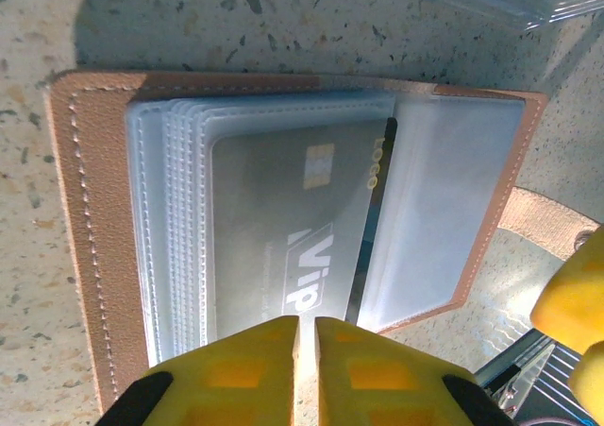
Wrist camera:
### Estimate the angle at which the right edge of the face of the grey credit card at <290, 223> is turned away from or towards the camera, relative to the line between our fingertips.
38 degrees away

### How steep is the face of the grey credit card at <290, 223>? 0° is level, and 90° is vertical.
1 degree

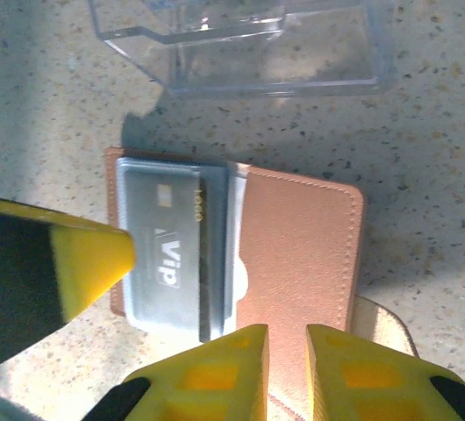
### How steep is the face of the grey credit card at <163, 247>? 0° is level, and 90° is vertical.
2 degrees

